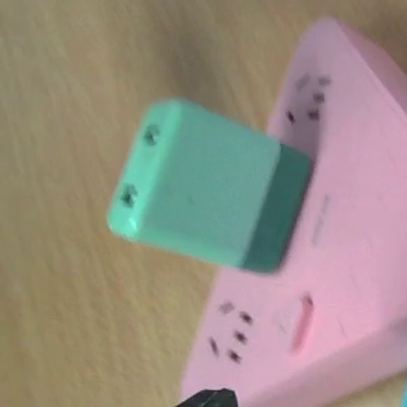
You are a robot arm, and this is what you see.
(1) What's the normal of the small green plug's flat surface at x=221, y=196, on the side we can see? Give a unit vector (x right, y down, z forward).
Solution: (0.36, 0.08, -0.93)
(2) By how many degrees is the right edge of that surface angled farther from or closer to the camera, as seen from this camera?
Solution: farther from the camera by 23°
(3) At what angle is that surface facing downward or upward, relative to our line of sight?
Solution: downward by 5°
